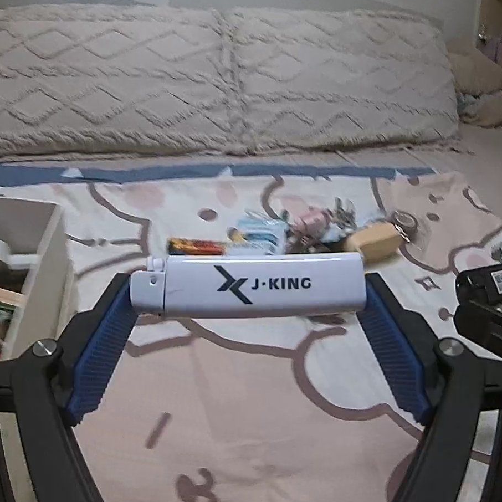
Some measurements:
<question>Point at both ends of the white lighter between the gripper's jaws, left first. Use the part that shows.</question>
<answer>(129, 286) and (365, 281)</answer>
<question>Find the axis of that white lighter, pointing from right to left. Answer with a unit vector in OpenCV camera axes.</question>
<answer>[-1.00, 0.02, -0.03]</answer>
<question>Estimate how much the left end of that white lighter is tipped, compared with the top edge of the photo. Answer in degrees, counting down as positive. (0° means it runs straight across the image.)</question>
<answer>1</answer>
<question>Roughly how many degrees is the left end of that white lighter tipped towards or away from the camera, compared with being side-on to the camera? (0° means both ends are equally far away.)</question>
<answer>1° towards the camera</answer>
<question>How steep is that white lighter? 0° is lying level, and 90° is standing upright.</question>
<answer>3°</answer>
